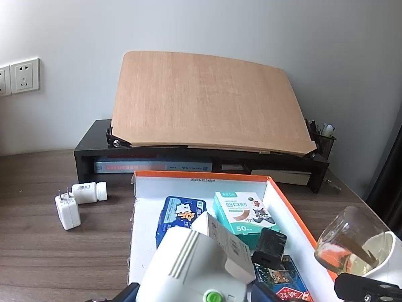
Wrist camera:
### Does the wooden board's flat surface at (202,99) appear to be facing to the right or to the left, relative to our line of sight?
to the right

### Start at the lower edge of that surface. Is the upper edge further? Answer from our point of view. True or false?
true

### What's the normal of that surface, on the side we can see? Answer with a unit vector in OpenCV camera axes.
[0.19, -0.53, -0.83]

